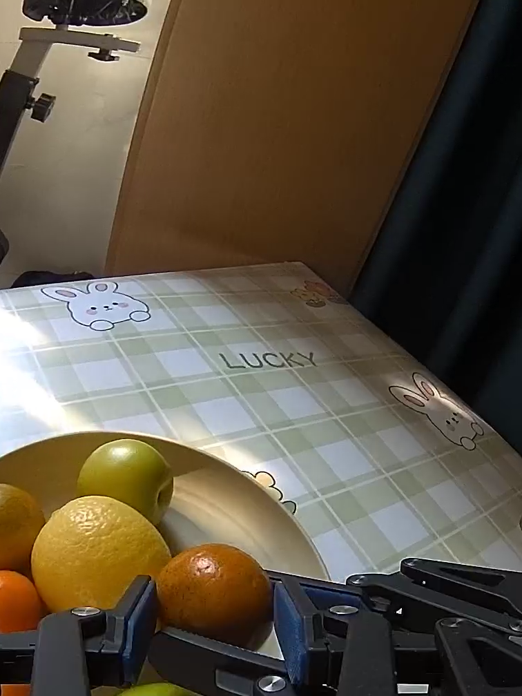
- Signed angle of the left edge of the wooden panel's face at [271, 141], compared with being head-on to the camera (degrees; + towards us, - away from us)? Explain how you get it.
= Normal (right, down, forward): (0.11, 0.57, -0.82)
Result: 8
